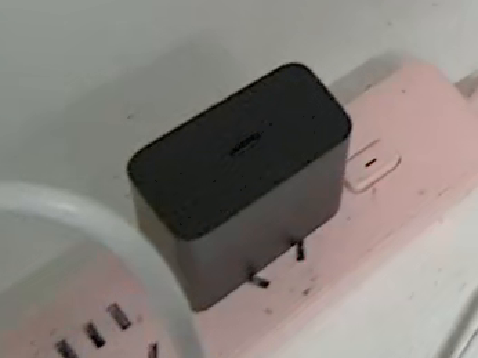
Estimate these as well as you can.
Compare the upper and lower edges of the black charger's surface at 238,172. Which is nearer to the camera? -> The lower edge.
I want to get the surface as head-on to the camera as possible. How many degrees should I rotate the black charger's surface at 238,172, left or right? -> Turn it right by 1 deg.
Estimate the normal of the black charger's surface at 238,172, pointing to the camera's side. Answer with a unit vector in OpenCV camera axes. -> x=-0.02, y=-0.40, z=-0.92
